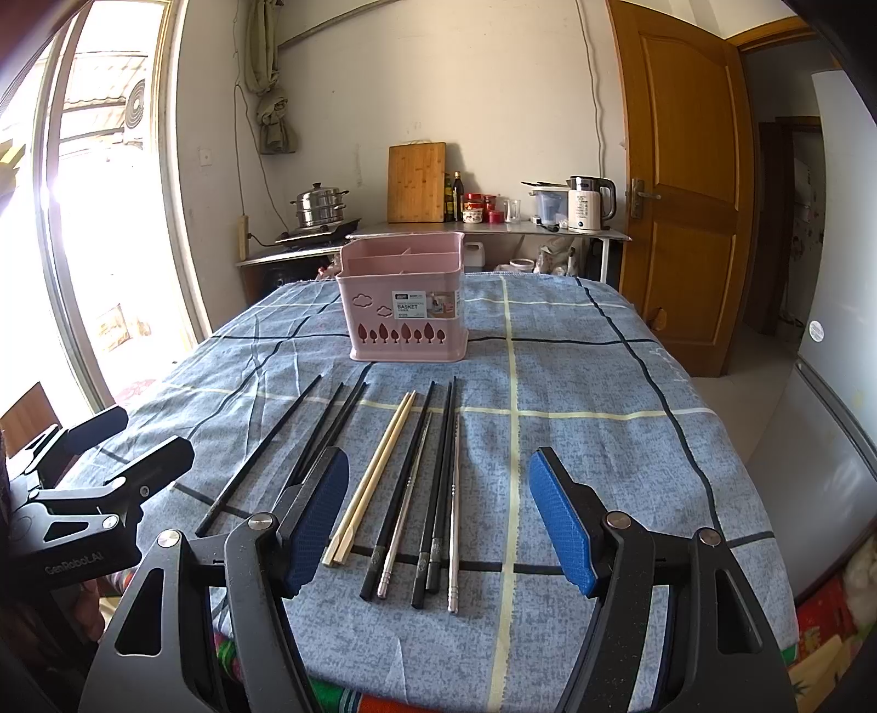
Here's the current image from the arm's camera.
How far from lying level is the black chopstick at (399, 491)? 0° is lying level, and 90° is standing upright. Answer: 0 deg
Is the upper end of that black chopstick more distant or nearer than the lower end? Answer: more distant
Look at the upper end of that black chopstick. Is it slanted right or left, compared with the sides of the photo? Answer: right
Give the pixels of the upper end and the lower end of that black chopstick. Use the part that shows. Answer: (433, 381) and (364, 600)
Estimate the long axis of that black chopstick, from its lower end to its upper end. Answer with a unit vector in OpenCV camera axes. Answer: (0.16, -0.49, 0.86)
